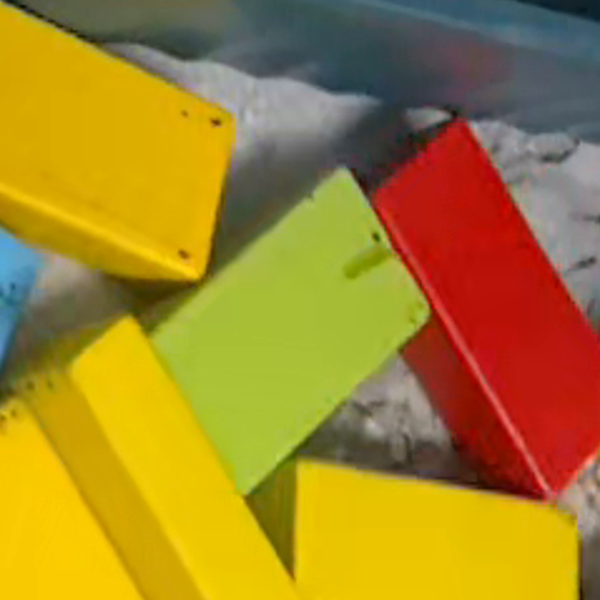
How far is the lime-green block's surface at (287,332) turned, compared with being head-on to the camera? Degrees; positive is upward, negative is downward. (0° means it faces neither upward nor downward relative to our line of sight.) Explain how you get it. Normal (right, down, forward): x=0.60, y=-0.11, z=-0.79
Result: 7
